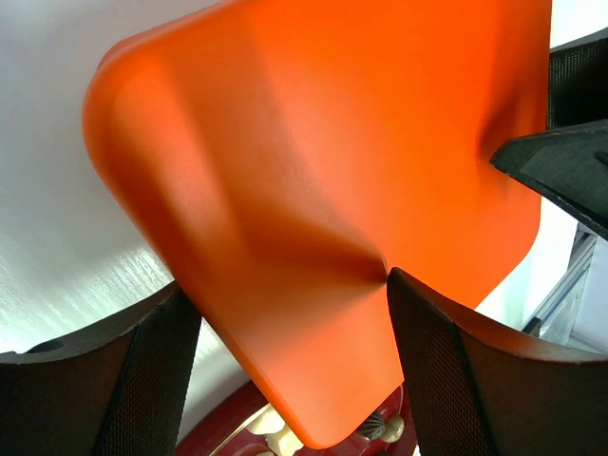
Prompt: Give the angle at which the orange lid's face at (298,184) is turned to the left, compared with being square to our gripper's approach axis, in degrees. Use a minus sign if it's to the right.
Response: -36

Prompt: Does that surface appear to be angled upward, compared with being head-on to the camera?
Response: No.

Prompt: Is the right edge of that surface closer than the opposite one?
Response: No.

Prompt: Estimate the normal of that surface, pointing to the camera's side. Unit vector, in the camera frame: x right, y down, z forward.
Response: (0.54, 0.31, -0.78)

